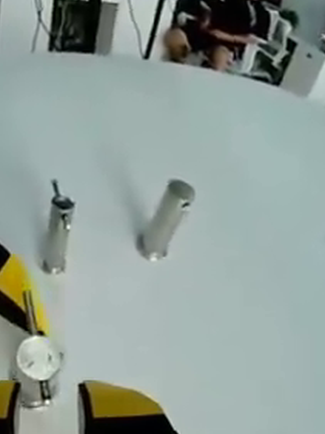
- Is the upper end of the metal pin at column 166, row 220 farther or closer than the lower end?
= closer
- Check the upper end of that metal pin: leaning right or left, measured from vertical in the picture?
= right
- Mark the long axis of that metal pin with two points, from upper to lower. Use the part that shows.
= column 186, row 183 and column 145, row 257
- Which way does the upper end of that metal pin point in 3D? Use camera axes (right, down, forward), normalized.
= [0.36, -0.65, -0.67]
